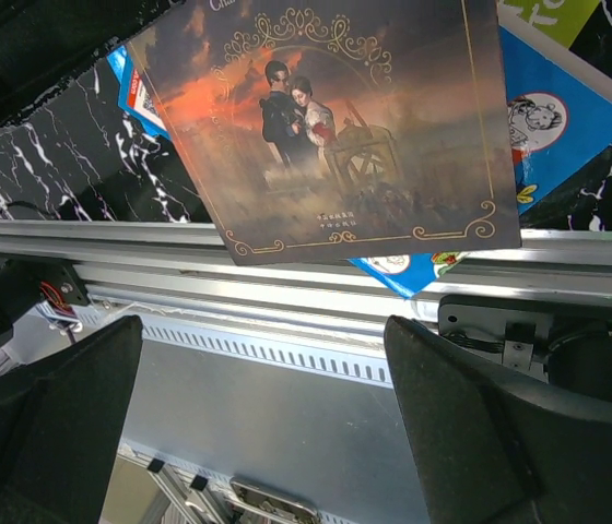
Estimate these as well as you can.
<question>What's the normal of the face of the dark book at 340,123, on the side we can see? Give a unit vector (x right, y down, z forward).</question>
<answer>x=-0.38, y=0.61, z=-0.70</answer>
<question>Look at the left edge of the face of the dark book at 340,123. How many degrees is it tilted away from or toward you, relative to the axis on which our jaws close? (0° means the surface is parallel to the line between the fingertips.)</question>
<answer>away from me by 26 degrees</answer>
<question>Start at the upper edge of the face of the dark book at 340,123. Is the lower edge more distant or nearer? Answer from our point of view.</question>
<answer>more distant</answer>
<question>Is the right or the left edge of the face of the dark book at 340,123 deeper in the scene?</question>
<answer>the left edge</answer>
